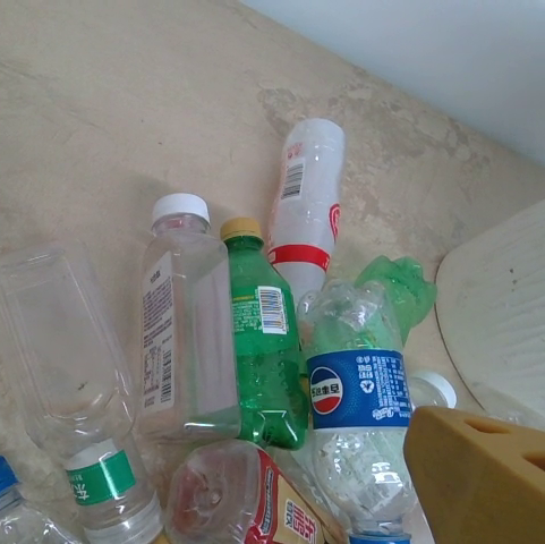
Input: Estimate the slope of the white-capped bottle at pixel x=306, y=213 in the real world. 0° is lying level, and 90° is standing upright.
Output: 10°.
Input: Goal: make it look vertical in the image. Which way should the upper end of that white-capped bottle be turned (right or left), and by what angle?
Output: Turn it 10° left.
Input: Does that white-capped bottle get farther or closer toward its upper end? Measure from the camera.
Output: Farther.
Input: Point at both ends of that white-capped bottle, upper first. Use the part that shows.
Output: x=322, y=119 and x=291, y=302
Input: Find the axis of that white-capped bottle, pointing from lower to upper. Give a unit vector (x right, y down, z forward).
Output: [0.17, -0.91, 0.38]
